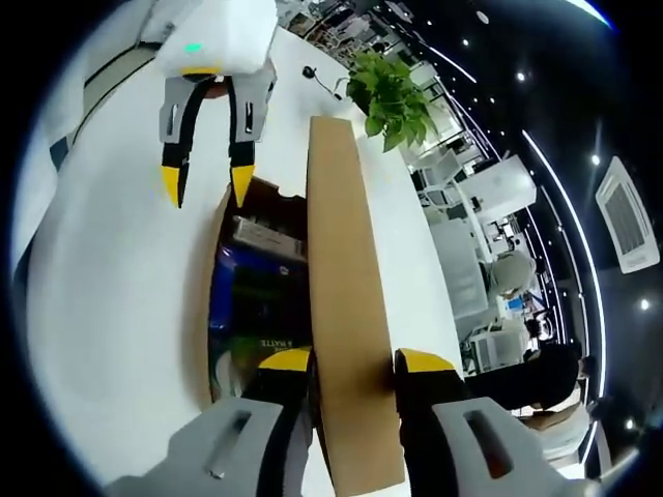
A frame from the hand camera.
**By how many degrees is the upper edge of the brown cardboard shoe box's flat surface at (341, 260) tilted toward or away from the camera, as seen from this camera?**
away from the camera by 22°

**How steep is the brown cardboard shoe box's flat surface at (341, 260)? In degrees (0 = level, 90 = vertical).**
39°

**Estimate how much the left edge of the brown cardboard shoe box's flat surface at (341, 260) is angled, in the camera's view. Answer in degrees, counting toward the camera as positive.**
5

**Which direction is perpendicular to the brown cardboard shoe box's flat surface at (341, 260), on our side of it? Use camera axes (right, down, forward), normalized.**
(0.03, -0.43, -0.90)

